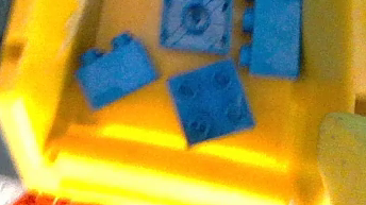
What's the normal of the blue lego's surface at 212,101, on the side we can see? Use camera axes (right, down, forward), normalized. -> (-0.05, 0.10, -0.99)
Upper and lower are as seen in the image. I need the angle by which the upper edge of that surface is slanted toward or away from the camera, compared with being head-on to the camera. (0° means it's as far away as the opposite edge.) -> 6° toward the camera.
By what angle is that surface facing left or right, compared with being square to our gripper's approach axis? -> 8° left.
